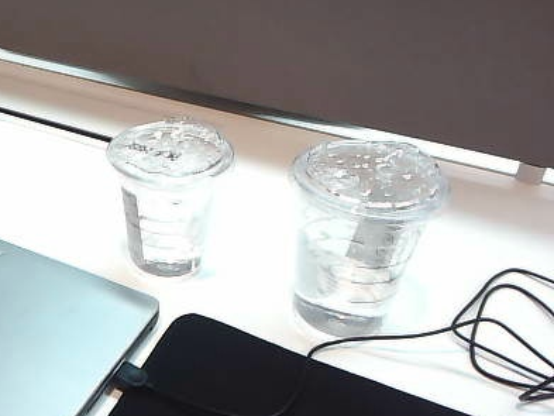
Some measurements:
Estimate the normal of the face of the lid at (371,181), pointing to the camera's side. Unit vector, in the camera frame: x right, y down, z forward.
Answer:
[0.12, -0.79, -0.60]
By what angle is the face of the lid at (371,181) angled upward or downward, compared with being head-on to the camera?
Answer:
Up by 56°.
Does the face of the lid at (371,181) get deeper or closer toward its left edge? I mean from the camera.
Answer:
Closer.
